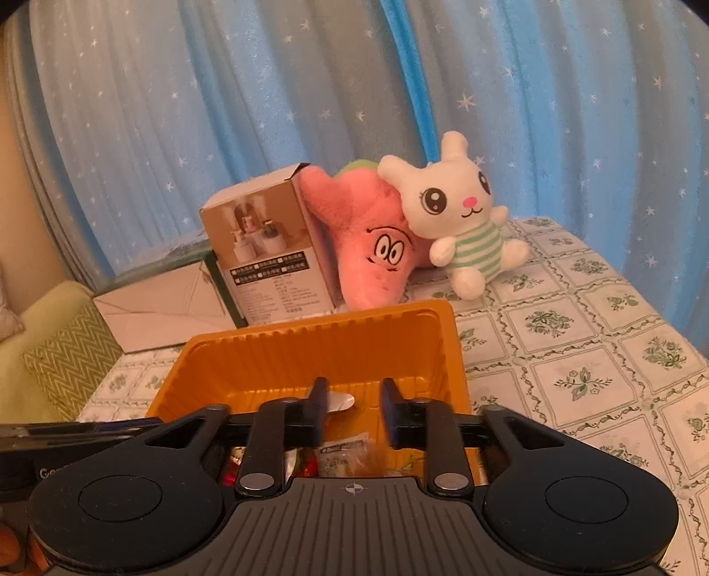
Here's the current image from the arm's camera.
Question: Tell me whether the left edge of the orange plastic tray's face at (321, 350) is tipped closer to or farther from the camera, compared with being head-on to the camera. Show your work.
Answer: Normal (right, down, forward): x=-0.16, y=0.37, z=-0.91
Result: farther

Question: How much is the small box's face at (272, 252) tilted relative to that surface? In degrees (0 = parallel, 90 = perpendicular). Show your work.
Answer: Normal (right, down, forward): x=-0.06, y=0.48, z=-0.87
Other normal: x=-0.16, y=0.37, z=-0.91
Result: 9°

